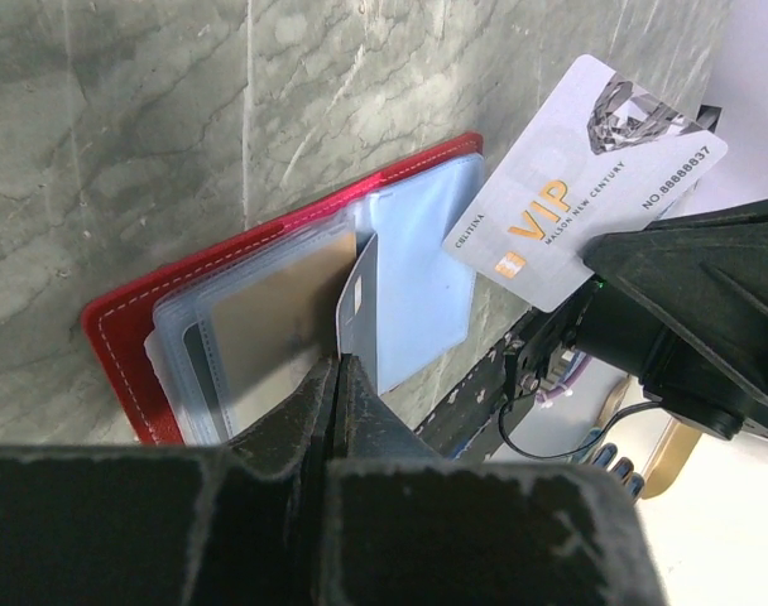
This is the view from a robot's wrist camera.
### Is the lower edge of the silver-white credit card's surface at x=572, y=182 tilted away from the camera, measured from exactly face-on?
Yes.

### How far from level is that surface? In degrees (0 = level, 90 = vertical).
66°.

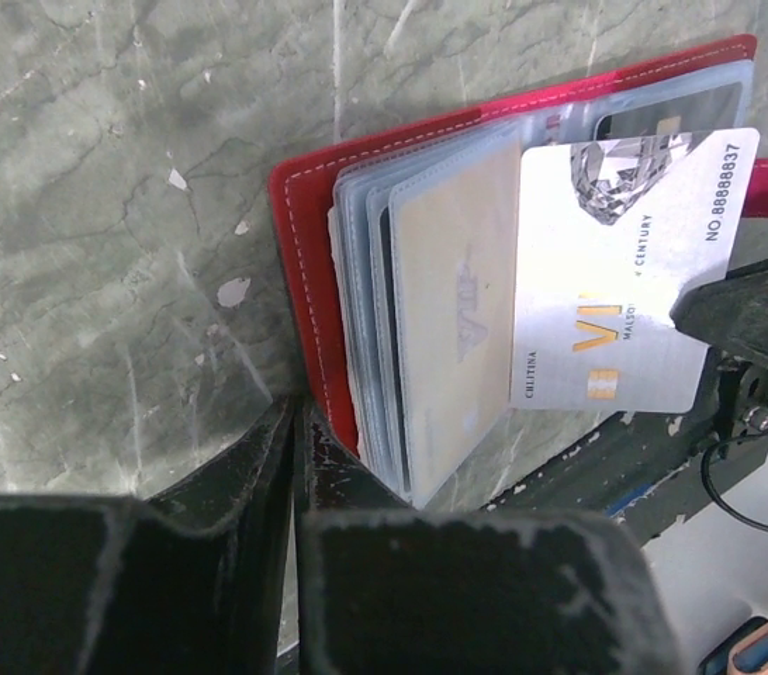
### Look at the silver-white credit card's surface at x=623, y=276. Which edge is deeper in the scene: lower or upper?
Lower.

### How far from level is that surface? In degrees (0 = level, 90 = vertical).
37°.

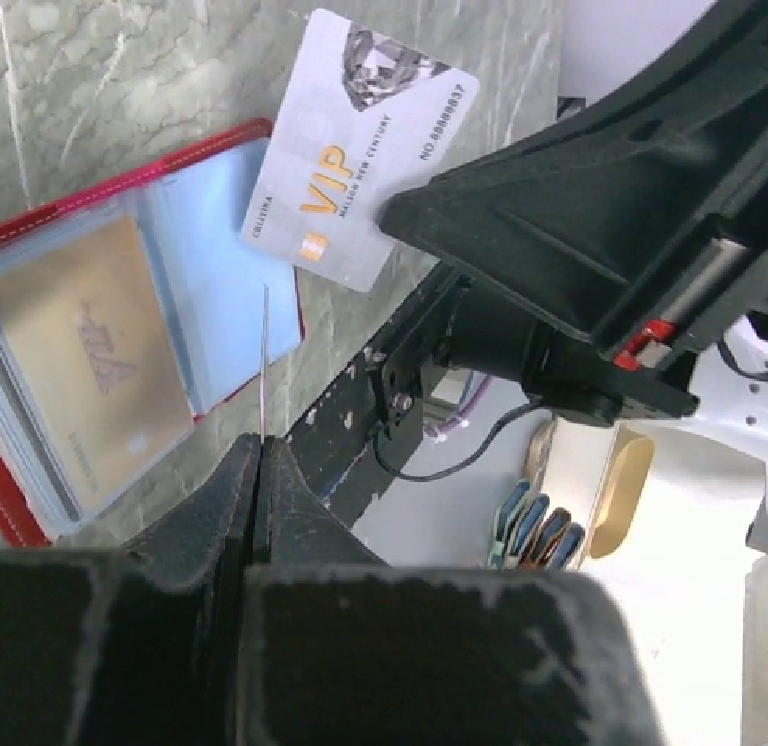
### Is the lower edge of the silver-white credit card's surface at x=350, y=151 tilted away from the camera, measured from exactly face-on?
Yes.

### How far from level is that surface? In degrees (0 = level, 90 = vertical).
65°.

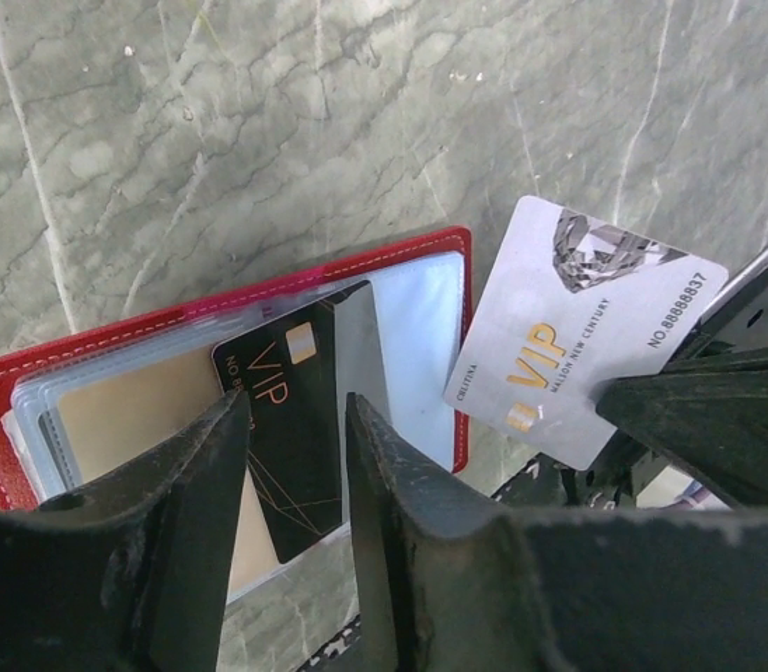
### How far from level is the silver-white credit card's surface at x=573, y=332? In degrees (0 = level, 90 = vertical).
66°.

